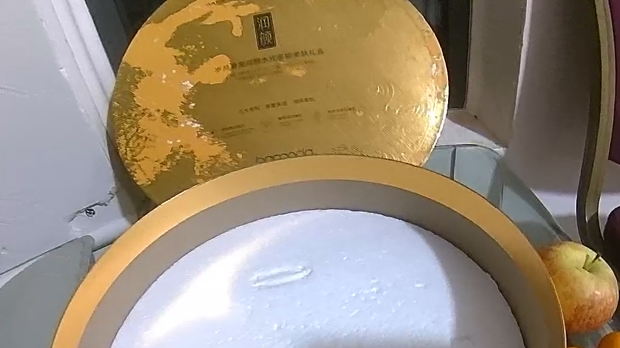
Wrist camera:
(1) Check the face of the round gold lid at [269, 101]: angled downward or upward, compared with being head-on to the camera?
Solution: up
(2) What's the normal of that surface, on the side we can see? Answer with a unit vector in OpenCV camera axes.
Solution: [-0.06, -0.14, -0.99]
